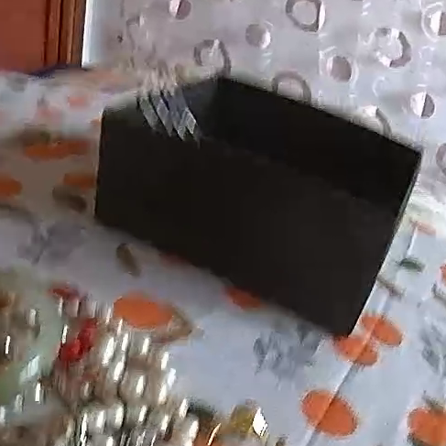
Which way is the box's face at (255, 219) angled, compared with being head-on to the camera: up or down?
Down.

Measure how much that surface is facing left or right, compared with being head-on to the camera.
23 degrees left.

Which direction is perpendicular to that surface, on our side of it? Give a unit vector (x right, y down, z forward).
x=-0.41, y=0.37, z=-0.84

